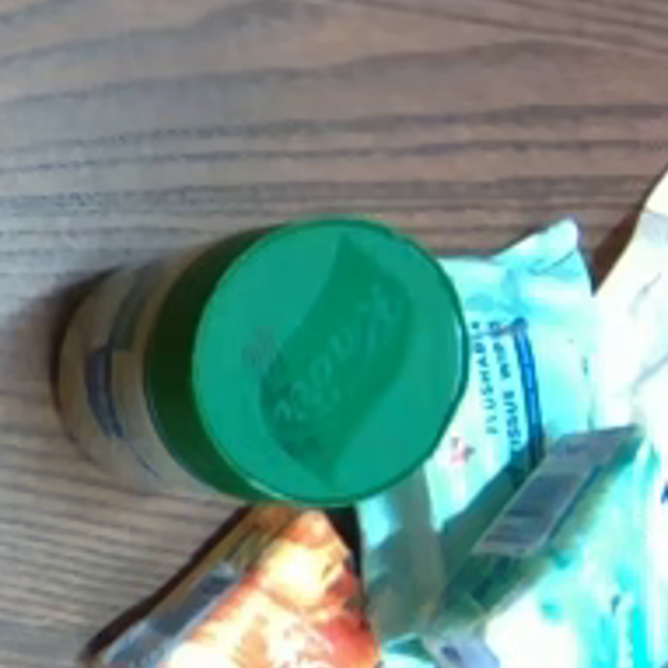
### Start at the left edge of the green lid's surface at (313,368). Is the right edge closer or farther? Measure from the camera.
farther

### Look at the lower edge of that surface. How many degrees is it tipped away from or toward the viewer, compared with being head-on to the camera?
toward by 2 degrees

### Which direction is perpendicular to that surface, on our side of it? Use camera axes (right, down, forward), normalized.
[0.52, -0.06, -0.85]

